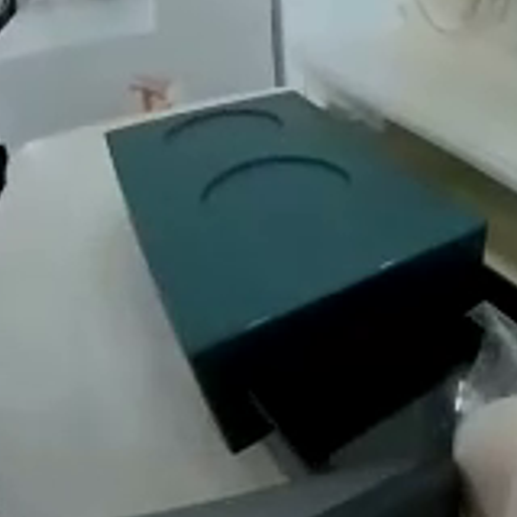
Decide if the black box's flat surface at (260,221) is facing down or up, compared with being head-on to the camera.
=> up
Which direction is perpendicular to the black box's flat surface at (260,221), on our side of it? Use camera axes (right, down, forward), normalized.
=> (-0.18, -0.78, -0.59)
